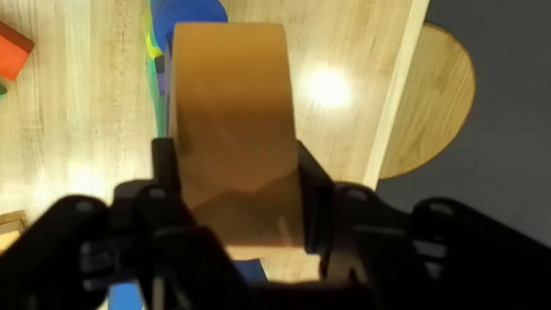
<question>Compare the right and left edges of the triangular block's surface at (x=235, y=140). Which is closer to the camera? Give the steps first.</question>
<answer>Normal (right, down, forward): [0.22, -0.35, -0.91]
Result: left</answer>
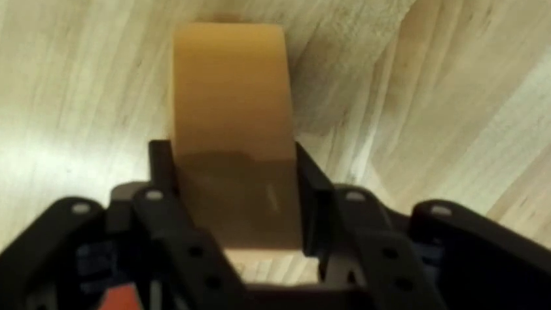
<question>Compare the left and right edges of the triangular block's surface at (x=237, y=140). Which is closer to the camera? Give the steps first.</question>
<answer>Normal (right, down, forward): [0.22, -0.20, -0.96]
Result: left</answer>
